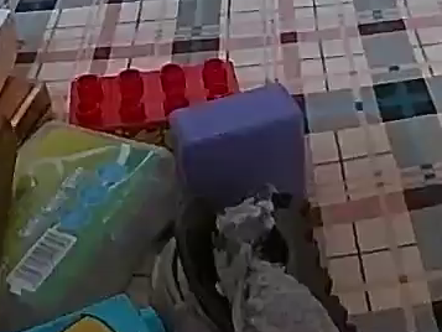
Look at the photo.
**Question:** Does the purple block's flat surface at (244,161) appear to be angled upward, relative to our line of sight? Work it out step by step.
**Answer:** Normal (right, down, forward): (0.16, 0.60, -0.79)
Result: no

